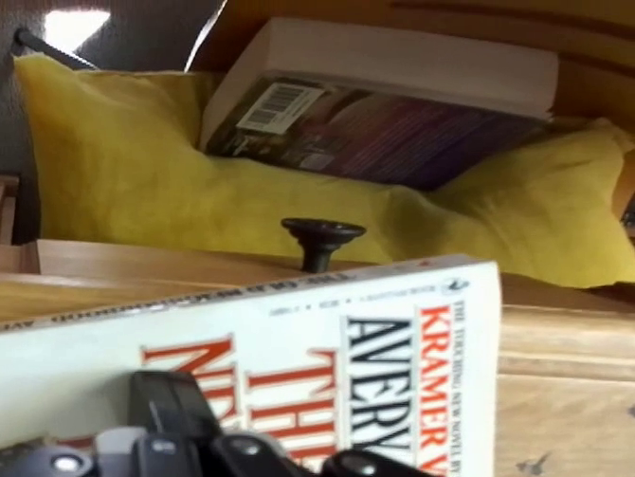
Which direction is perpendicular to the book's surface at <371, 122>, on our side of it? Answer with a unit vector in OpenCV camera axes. [0.01, 0.93, -0.37]
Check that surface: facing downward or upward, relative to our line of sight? Downward
